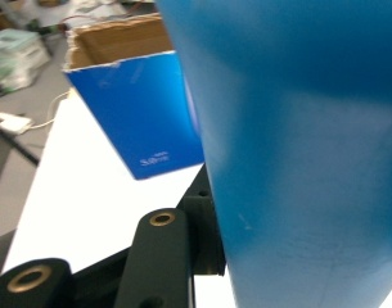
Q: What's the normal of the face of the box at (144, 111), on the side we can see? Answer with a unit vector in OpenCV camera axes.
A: (0.13, 0.72, -0.68)
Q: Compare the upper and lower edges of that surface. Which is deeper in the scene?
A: The lower edge.
